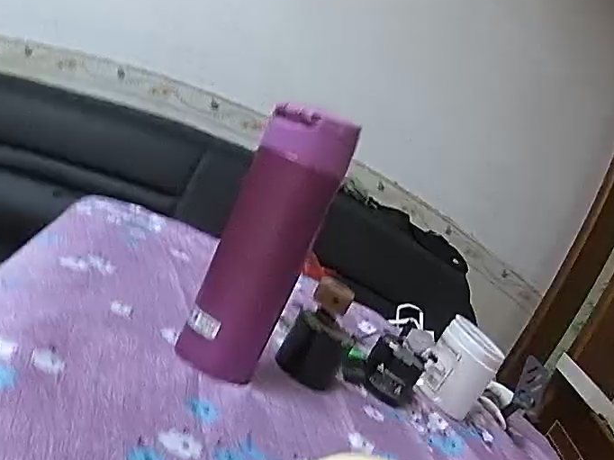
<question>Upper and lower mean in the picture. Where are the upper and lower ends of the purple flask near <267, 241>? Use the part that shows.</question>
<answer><321, 108> and <207, 374></answer>
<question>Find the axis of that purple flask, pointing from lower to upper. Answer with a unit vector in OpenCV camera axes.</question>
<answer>x=0.43, y=-0.90, z=-0.02</answer>
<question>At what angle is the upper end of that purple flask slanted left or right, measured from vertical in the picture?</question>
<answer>23 deg right</answer>
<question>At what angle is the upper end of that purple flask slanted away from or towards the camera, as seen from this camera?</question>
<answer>4 deg towards</answer>
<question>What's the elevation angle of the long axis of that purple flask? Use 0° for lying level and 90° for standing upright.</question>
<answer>84 deg</answer>
